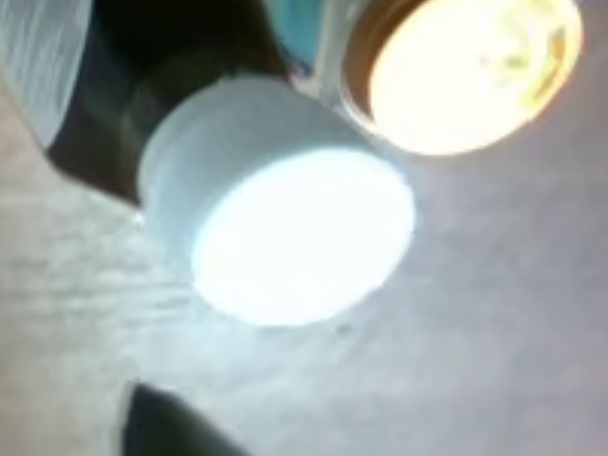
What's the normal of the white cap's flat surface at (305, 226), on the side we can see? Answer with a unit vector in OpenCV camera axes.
[0.44, 0.54, -0.71]
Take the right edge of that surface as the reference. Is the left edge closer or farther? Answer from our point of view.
closer
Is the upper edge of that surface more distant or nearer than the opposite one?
nearer
